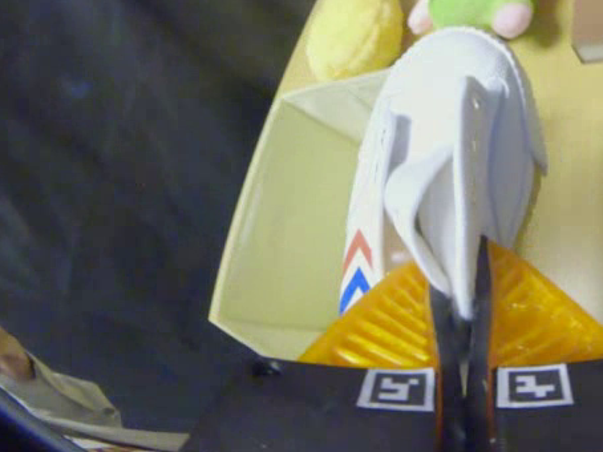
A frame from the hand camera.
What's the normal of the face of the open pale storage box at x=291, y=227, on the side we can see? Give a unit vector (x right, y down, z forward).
x=0.53, y=0.05, z=-0.85

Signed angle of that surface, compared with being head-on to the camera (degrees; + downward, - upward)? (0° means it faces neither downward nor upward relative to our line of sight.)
4

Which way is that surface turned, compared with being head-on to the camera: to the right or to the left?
right

